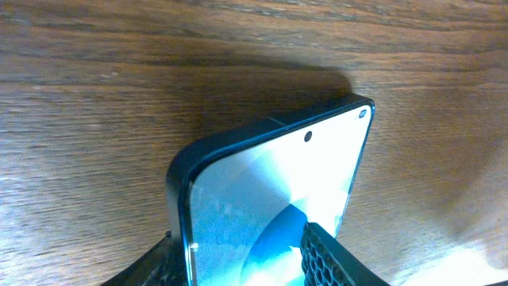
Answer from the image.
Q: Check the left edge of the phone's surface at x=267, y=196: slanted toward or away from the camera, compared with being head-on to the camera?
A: Toward.
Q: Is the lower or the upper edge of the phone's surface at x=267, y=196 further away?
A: Lower.
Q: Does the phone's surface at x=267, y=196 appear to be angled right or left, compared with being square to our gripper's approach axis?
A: Right.
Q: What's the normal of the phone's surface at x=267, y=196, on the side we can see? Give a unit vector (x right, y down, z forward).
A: x=0.52, y=0.37, z=-0.77
